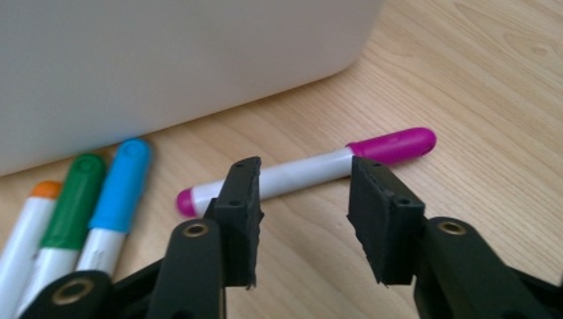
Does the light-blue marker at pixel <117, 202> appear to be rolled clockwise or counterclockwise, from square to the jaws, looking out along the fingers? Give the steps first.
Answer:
Ends: upper <139, 140>; lower <93, 272>
Axis, lower to upper (right, down, forward): x=0.14, y=-0.93, z=0.35
Fingers: x=-0.01, y=-0.31, z=0.95
Result: Clockwise
